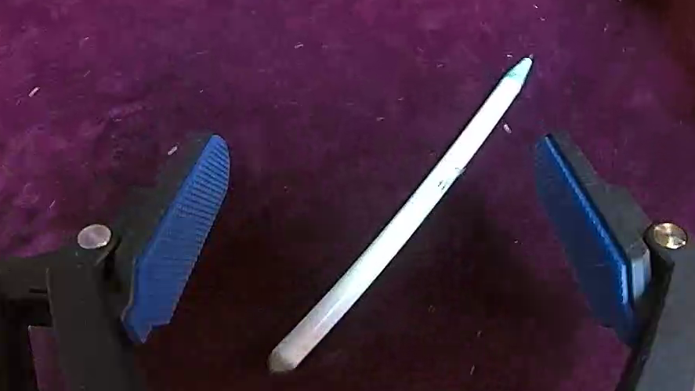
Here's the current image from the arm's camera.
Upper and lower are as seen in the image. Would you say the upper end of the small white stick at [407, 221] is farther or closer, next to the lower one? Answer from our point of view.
farther

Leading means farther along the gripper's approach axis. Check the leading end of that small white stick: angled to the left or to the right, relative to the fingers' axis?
right

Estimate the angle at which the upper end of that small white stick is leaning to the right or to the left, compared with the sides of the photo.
right by 40 degrees

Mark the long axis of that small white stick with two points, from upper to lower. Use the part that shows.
[529, 57] and [271, 370]

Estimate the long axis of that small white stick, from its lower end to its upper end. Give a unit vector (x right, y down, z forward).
(0.64, -0.70, 0.33)

